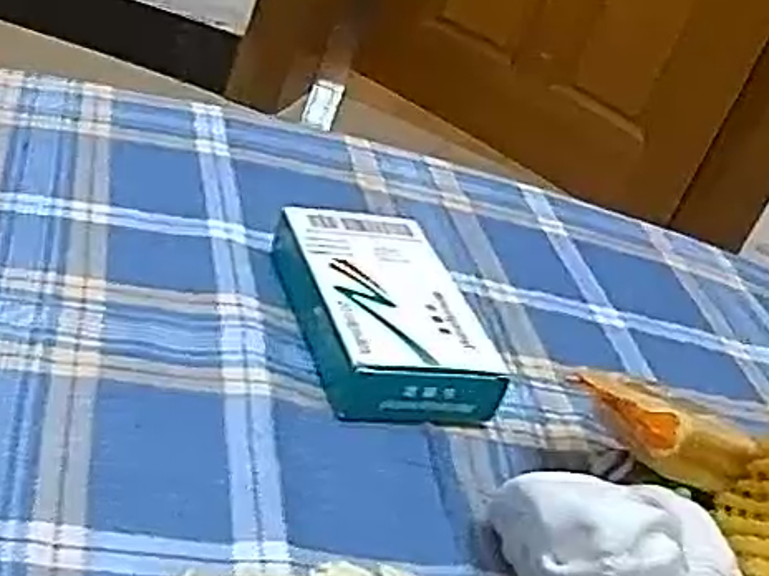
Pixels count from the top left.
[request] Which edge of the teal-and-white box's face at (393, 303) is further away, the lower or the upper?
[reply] Upper.
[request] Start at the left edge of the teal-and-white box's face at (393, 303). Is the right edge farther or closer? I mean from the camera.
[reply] Farther.
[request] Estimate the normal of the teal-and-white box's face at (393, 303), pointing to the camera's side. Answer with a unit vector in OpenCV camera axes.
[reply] (0.27, -0.83, -0.49)
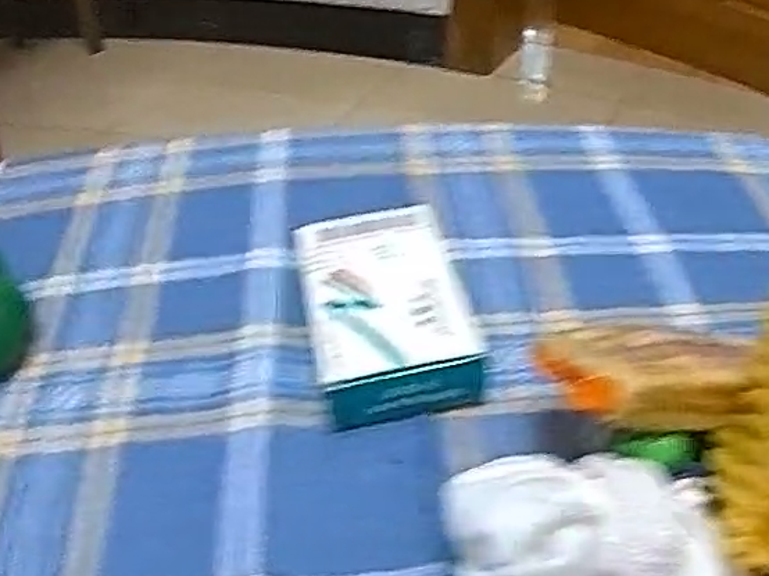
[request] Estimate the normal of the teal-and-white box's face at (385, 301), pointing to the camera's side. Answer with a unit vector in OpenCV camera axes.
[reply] (-0.08, -0.80, -0.59)
